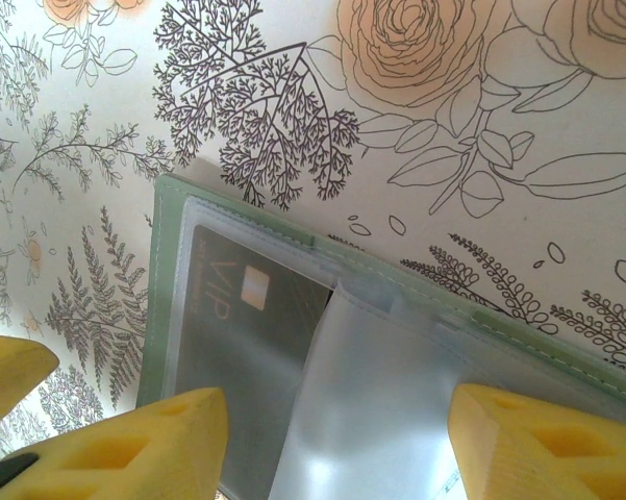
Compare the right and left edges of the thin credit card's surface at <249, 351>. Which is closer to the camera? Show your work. Normal (right, down, forward): [-0.56, 0.19, -0.81]
Result: right
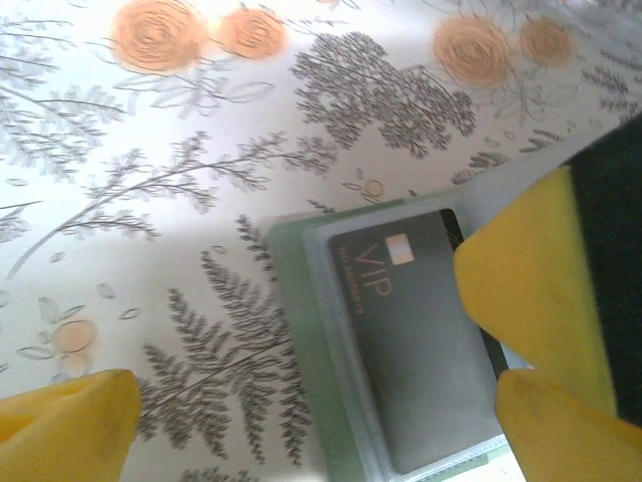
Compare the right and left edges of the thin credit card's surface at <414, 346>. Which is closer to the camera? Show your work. Normal (right, down, forward): [0.16, -0.22, -0.96]
Result: left
